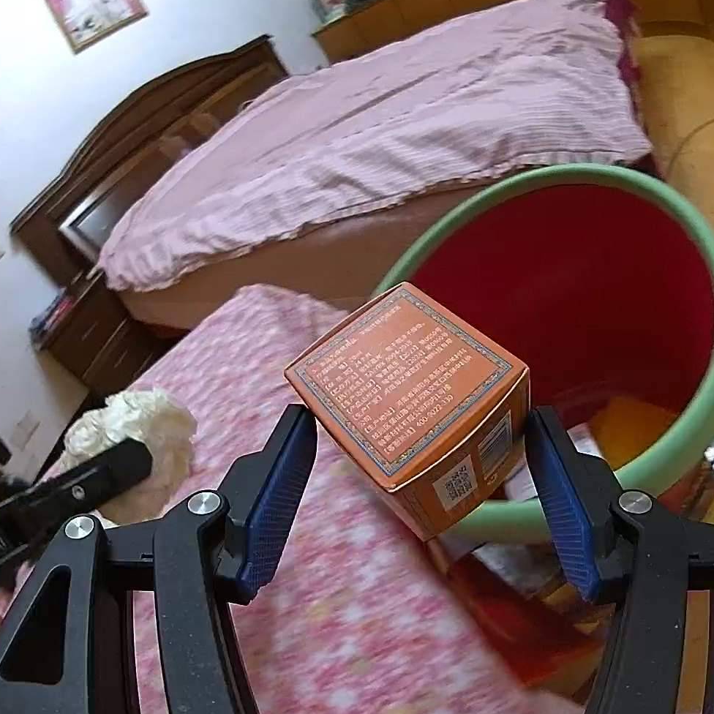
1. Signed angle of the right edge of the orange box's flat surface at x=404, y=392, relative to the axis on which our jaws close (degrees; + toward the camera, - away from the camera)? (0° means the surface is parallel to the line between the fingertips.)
10
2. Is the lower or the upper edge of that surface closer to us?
lower
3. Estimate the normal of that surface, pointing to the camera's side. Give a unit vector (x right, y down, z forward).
x=-0.29, y=-0.53, z=-0.80
